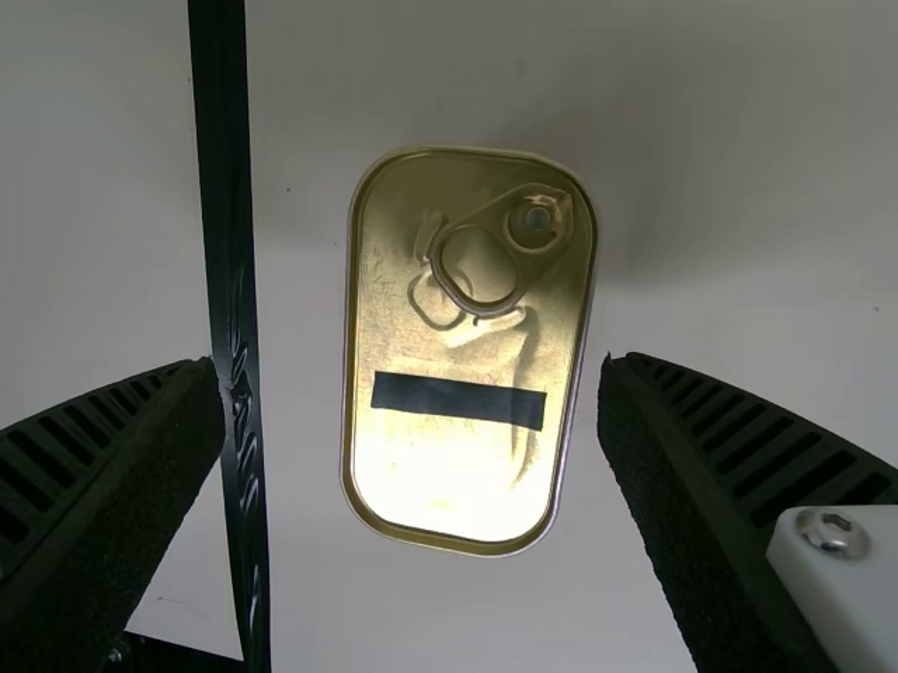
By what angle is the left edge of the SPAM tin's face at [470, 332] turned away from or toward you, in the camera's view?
Away from me by 8°
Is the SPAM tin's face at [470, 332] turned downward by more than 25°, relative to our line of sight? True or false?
False
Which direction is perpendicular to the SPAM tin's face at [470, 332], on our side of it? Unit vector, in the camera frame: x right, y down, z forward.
x=-0.17, y=0.29, z=-0.94
